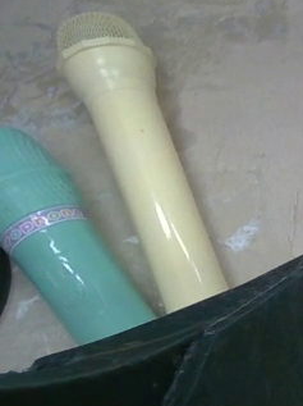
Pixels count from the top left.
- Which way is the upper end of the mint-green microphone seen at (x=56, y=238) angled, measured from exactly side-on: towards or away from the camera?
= Away
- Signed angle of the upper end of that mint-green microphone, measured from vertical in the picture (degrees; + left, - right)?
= 26
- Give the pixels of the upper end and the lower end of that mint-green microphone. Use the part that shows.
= (x=3, y=128) and (x=106, y=341)
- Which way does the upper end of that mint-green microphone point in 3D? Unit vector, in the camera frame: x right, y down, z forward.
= x=-0.37, y=-0.83, z=0.41
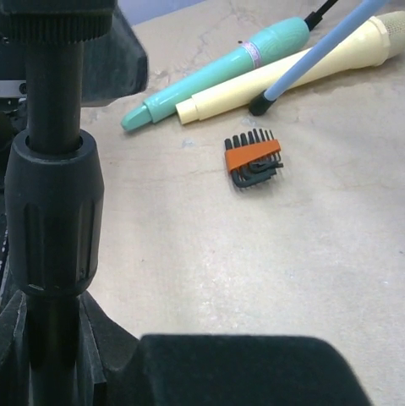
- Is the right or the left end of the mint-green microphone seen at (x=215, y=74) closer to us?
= Left
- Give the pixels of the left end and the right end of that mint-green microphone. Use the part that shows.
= (x=122, y=126) and (x=338, y=6)
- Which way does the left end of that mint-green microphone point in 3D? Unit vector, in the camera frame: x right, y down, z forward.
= x=-0.88, y=0.46, z=-0.15
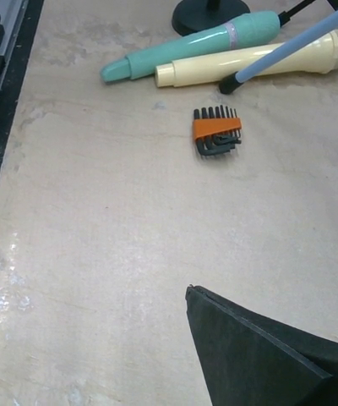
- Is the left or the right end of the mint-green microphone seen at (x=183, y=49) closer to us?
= Left
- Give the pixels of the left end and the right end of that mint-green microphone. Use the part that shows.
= (x=101, y=74) and (x=279, y=20)
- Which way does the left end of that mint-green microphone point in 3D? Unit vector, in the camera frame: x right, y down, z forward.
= x=-0.93, y=0.30, z=-0.23
